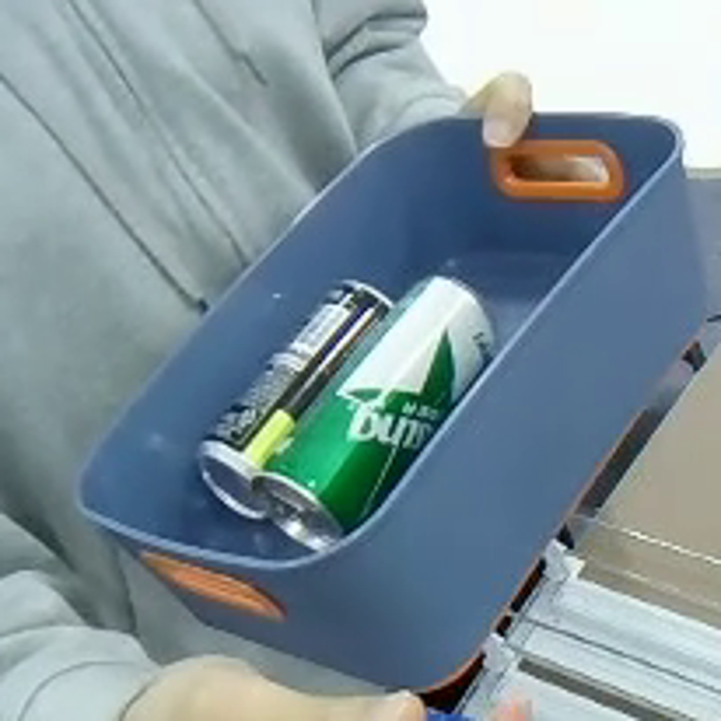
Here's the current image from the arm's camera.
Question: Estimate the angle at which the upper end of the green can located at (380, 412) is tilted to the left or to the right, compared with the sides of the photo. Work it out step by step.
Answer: Ends: upper (475, 294); lower (289, 534)
Result: right by 38°

